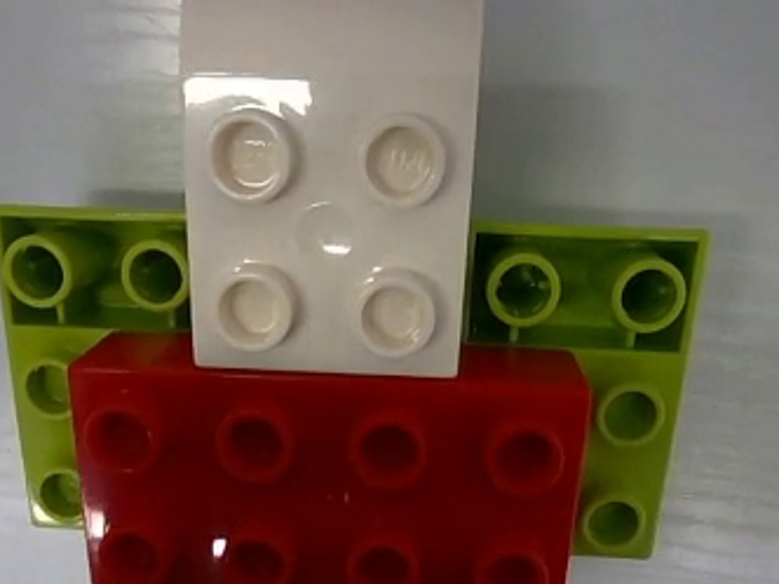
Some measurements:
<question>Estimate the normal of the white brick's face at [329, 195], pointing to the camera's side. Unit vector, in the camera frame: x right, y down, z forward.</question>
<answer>x=-0.05, y=0.17, z=-0.98</answer>
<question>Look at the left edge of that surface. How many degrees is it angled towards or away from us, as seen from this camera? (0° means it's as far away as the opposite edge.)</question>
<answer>away from us by 6°</answer>
